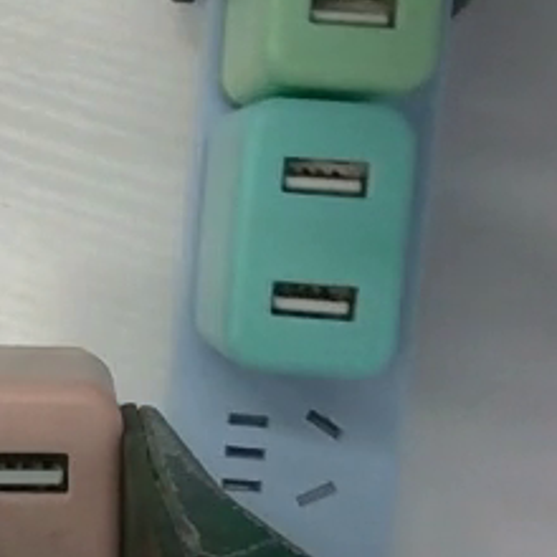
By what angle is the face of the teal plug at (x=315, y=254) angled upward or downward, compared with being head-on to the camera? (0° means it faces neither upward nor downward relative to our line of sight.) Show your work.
Normal (right, down, forward): x=0.17, y=0.10, z=-0.98
Result: 5° downward
